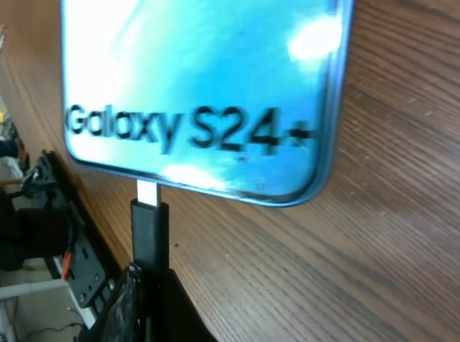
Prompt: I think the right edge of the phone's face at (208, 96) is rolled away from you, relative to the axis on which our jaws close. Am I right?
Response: Nope.

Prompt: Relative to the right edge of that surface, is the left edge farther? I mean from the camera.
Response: Yep.

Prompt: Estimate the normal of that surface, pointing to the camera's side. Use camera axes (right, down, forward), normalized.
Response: [-0.42, 0.12, -0.90]

